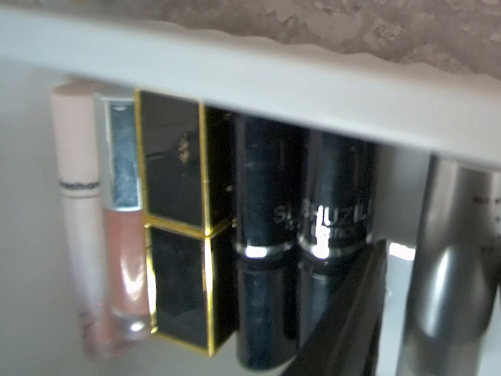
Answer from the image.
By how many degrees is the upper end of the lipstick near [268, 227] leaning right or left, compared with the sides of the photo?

0°

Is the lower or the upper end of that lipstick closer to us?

The upper end

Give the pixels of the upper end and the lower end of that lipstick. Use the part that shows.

[267, 112] and [269, 368]

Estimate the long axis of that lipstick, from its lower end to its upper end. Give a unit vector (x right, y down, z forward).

x=-0.08, y=-0.91, z=-0.41

